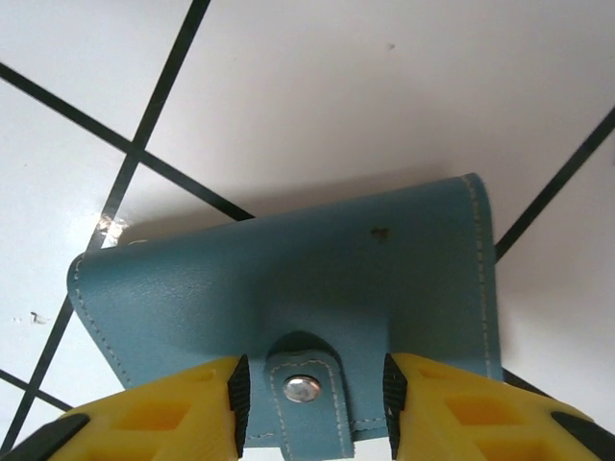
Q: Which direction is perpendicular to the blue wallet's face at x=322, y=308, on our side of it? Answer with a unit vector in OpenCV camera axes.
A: x=-0.07, y=0.34, z=-0.94
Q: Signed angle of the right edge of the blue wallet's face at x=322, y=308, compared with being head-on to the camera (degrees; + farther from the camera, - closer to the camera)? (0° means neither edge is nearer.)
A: -2
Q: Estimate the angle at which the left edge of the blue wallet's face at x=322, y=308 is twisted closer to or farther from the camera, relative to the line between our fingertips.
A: farther by 4 deg
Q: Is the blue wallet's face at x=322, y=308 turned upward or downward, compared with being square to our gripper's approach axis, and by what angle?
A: up by 6 deg
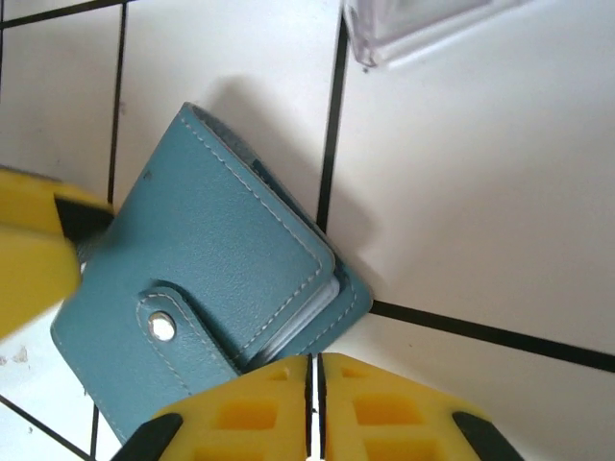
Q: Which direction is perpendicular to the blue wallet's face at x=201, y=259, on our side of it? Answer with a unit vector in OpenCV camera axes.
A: x=-0.39, y=0.05, z=-0.92
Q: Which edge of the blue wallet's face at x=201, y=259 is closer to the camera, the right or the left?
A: right
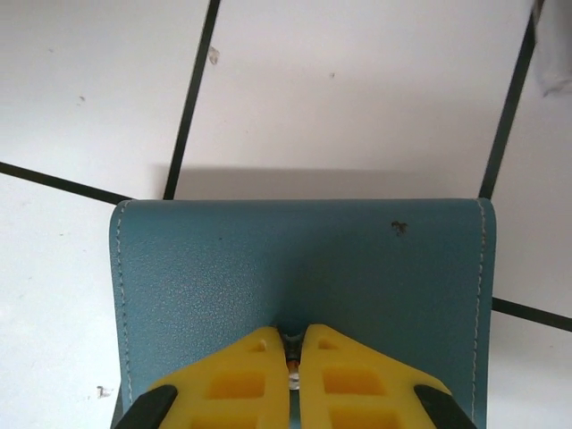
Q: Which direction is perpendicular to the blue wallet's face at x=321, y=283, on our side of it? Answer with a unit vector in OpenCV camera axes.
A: x=-0.09, y=0.05, z=-0.99
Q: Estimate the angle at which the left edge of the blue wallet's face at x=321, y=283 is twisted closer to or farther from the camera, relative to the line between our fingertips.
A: farther by 4 deg
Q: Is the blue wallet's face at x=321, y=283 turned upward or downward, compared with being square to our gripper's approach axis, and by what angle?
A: up by 23 deg
